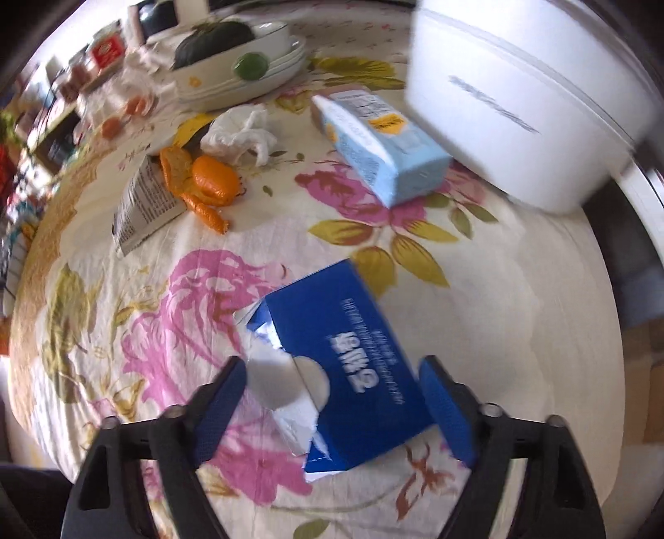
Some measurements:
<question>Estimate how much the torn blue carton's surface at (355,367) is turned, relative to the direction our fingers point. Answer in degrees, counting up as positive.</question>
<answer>35</answer>
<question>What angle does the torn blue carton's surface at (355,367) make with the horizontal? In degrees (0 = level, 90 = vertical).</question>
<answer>4 deg</answer>
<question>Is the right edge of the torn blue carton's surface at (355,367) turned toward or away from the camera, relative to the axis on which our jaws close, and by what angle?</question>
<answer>3 deg away</answer>
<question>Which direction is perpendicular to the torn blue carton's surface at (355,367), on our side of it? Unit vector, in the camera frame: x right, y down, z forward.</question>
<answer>(0.05, -0.43, -0.90)</answer>
